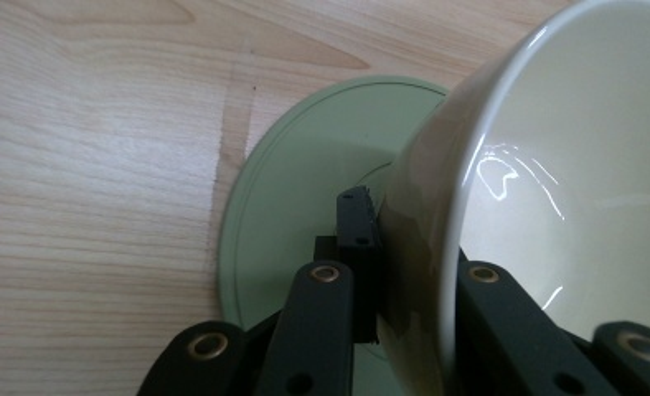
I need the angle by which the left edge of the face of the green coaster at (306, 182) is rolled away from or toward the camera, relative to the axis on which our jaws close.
23° toward
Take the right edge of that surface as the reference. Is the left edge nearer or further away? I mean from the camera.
Nearer
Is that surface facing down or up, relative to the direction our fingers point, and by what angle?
26° up
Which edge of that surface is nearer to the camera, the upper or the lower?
Lower
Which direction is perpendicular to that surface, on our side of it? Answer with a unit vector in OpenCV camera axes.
(0.32, -0.13, -0.94)
